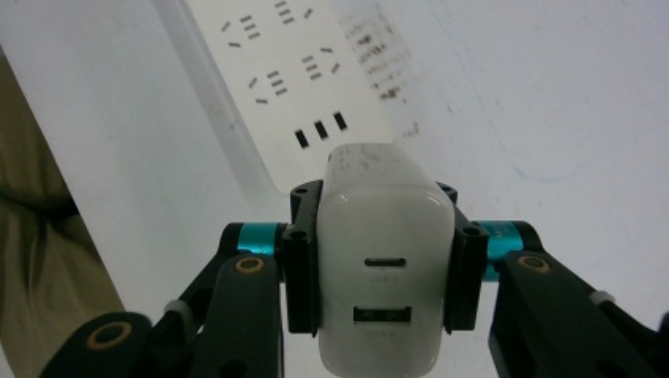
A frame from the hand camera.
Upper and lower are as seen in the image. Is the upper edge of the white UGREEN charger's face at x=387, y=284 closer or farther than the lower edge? closer
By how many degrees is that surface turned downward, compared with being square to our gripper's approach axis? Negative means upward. -1
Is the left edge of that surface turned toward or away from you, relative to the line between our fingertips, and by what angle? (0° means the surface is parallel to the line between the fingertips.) away by 1°
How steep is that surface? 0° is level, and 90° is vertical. 21°
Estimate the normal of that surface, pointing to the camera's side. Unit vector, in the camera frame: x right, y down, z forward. x=-0.01, y=0.29, z=-0.96
